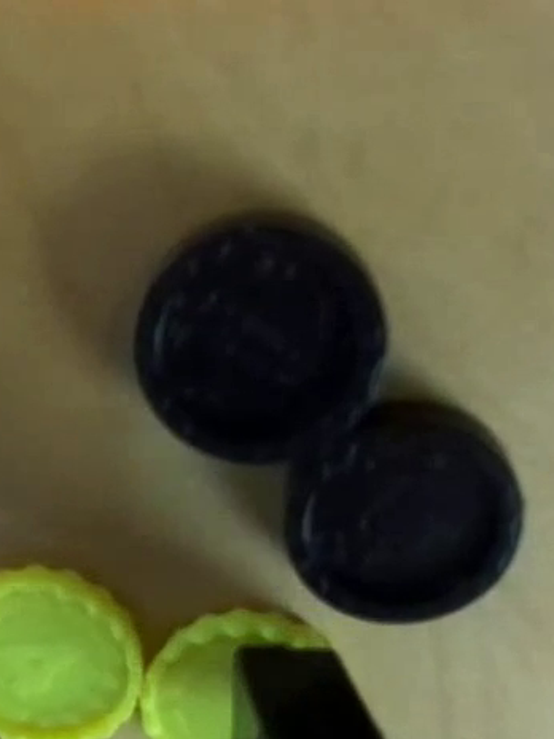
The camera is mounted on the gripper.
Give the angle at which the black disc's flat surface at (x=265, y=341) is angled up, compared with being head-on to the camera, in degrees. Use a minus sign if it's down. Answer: -19
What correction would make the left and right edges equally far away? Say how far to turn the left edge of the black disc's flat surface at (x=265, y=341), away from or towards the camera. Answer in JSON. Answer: {"turn": "towards", "degrees": 1}
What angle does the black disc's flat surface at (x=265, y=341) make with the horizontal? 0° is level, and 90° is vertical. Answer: 2°
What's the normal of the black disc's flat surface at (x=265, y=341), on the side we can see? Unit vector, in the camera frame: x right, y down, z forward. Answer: x=-0.01, y=0.35, z=-0.94
